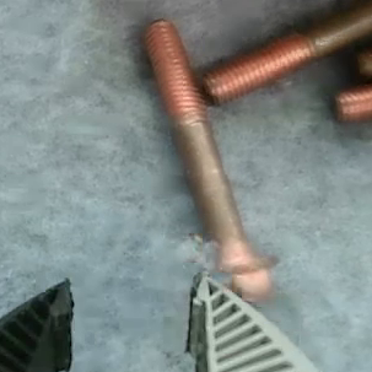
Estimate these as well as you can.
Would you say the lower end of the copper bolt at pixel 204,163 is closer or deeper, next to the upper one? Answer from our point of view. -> Closer
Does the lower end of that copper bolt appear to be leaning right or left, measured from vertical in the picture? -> Right
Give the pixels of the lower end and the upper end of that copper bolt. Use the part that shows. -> 252,302 and 155,22
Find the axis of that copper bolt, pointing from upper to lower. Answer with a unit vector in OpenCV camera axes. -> [0.31, 0.92, -0.24]
